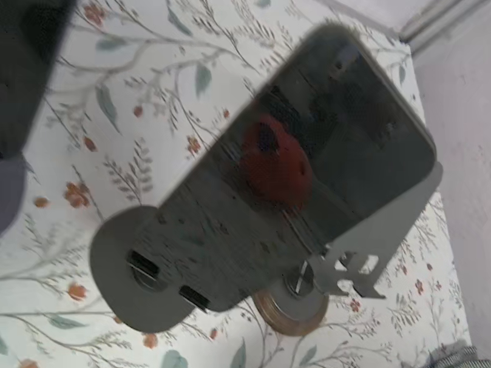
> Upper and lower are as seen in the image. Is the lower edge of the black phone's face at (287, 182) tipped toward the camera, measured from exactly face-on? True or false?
false
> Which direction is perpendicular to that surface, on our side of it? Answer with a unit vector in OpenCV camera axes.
x=-0.19, y=0.52, z=-0.83
